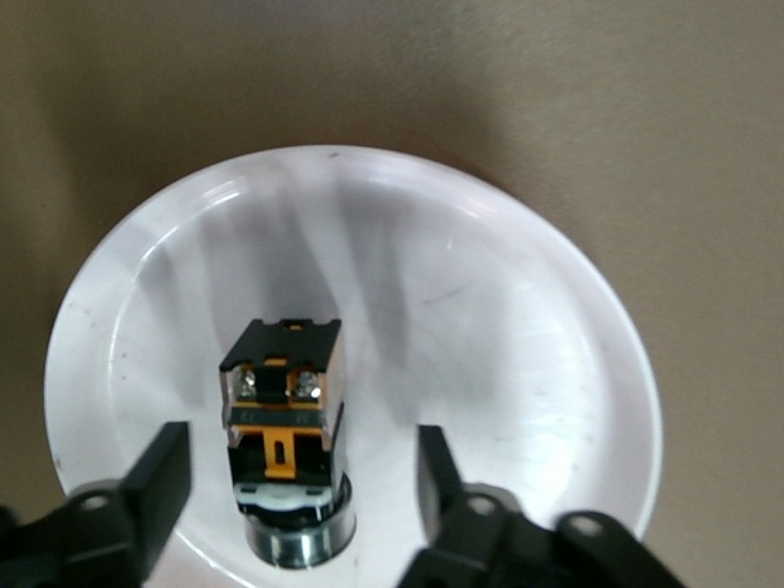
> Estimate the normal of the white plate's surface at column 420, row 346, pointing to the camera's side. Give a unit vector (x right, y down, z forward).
[-0.02, 0.37, -0.93]
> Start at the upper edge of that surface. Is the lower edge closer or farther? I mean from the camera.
farther
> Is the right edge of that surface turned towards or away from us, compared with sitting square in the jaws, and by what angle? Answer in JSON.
{"direction": "towards", "degrees": 7}
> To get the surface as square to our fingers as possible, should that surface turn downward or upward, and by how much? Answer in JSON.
{"turn": "up", "degrees": 11}
